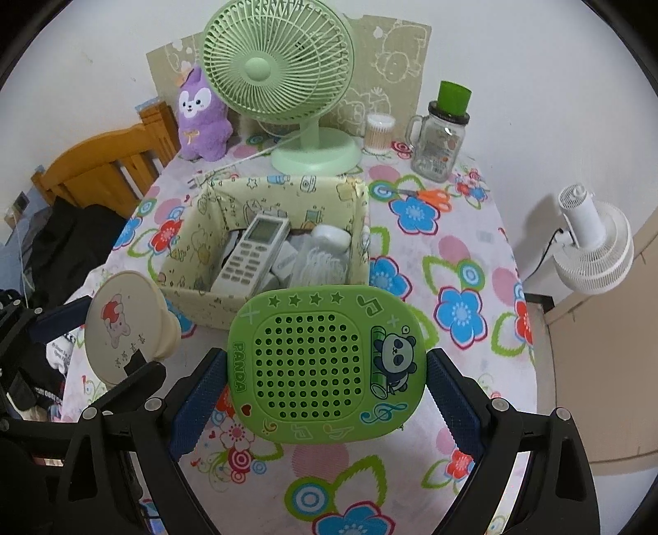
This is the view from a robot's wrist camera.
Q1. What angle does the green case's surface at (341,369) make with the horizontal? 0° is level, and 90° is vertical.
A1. 12°

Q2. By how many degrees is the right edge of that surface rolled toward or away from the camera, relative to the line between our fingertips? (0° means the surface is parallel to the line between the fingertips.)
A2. toward by 1°

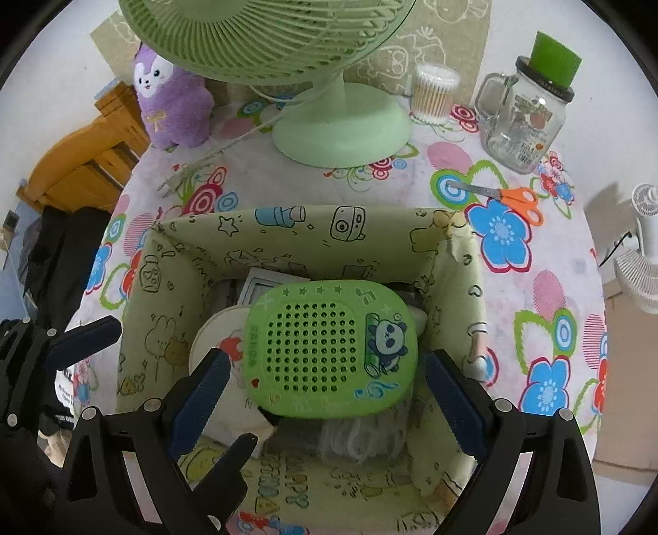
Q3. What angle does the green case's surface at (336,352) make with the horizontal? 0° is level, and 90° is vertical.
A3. 3°

